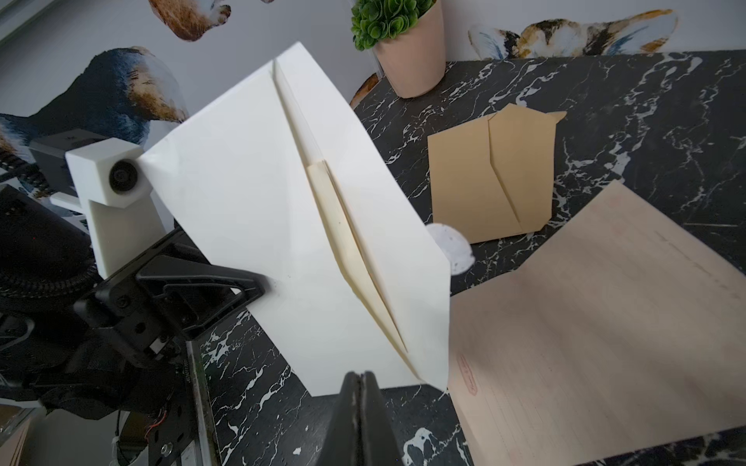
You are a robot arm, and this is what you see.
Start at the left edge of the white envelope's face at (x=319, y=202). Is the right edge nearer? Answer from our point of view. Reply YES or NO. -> YES
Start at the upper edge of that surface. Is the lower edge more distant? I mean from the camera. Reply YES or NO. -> YES
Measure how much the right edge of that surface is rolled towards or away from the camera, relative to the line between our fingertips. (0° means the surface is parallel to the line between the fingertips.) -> 7° towards
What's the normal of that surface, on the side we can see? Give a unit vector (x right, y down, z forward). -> (-0.09, 0.43, -0.90)
